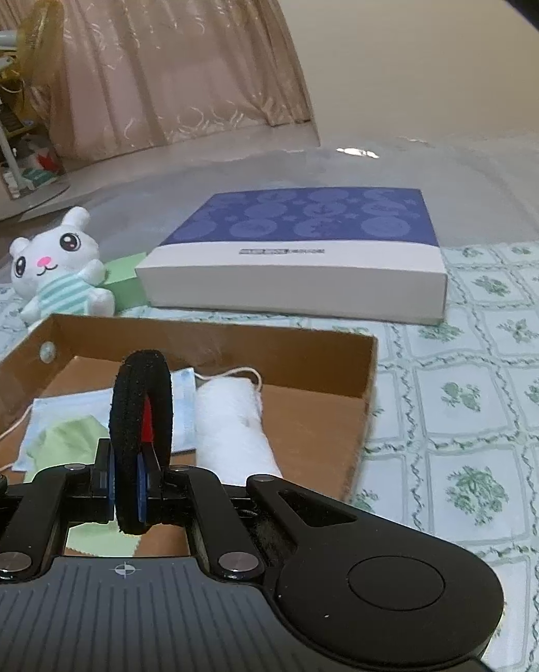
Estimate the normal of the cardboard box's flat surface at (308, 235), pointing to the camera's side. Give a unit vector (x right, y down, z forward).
[-0.13, -0.79, -0.60]
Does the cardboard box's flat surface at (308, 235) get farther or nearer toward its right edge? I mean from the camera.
nearer
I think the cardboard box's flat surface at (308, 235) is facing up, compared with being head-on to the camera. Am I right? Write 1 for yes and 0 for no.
1
